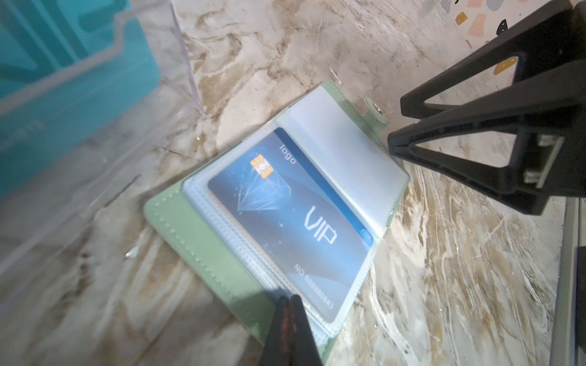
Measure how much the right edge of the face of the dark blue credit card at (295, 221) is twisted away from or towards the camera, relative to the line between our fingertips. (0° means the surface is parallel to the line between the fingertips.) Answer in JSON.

{"direction": "away", "degrees": 25}

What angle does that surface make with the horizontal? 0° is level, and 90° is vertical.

2°

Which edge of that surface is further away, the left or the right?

right

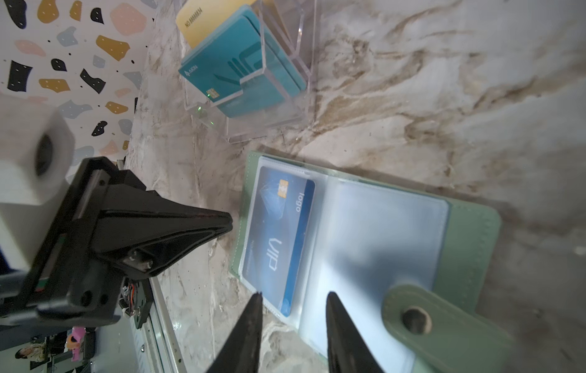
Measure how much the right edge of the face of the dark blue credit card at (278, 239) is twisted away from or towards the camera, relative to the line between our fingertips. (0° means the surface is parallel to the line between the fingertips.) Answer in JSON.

{"direction": "towards", "degrees": 41}

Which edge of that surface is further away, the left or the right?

left

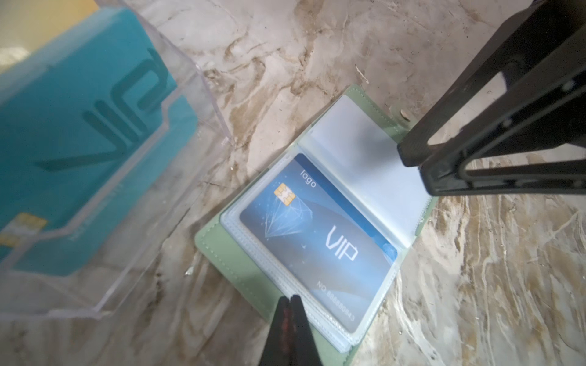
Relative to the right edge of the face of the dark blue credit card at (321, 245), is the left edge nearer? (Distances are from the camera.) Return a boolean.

true

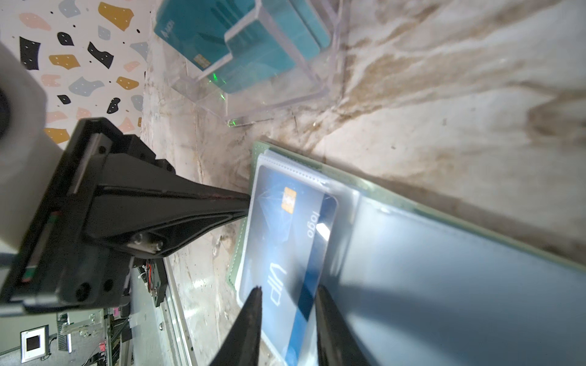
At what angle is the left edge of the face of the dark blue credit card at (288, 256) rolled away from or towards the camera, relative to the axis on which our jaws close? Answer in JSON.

{"direction": "away", "degrees": 46}

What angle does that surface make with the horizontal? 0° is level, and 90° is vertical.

1°

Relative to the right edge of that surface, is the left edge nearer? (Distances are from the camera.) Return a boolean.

false

